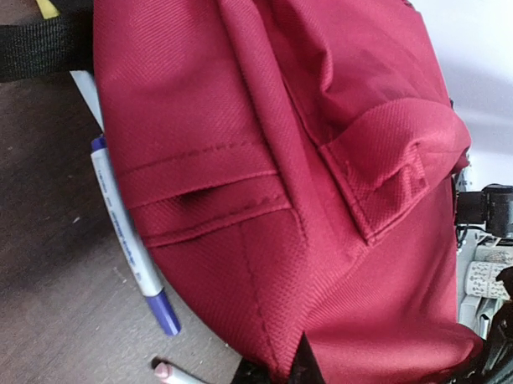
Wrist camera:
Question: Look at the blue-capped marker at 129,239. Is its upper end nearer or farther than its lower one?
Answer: nearer

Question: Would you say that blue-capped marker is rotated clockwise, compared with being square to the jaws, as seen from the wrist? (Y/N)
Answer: N

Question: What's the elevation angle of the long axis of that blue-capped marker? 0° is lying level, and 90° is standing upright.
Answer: 1°

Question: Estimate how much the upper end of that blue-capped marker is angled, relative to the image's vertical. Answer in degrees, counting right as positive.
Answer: -24

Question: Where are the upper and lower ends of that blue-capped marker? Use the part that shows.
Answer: 92,140 and 177,333

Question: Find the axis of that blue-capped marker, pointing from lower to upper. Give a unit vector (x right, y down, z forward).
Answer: (-0.32, -0.93, -0.17)

